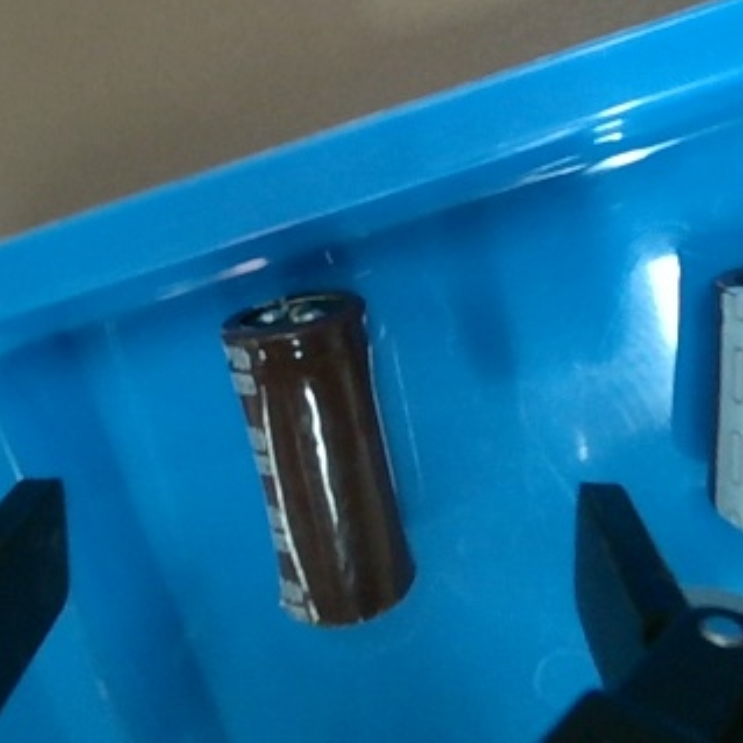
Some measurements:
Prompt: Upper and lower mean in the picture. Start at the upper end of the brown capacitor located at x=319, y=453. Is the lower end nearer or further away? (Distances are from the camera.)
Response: Further away

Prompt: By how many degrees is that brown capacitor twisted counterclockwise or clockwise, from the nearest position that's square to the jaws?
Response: 8° counterclockwise

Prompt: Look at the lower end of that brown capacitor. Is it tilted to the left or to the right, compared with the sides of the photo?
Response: To the right

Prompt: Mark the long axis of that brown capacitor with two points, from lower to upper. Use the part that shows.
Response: x=350, y=623 and x=291, y=296

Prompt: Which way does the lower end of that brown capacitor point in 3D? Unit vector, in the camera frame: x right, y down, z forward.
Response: [0.16, 0.93, 0.33]

